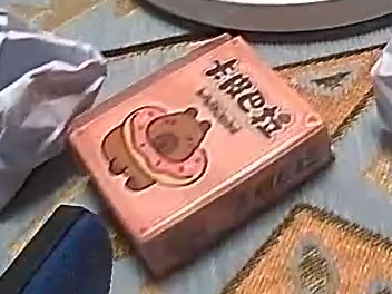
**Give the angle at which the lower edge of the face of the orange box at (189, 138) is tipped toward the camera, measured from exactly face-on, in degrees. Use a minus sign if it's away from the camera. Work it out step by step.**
Normal (right, down, forward): (-0.18, -0.56, -0.81)
Result: 36

